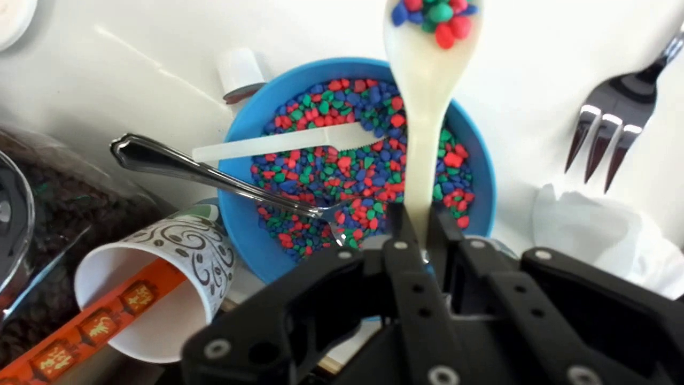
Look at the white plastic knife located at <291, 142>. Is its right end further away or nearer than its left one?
Further away
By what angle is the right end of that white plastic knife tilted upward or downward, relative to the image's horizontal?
Upward by 7 degrees
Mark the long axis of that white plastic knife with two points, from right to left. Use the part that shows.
<385, 131> and <192, 154>
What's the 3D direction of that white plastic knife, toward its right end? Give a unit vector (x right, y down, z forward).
[0.95, -0.15, 0.27]
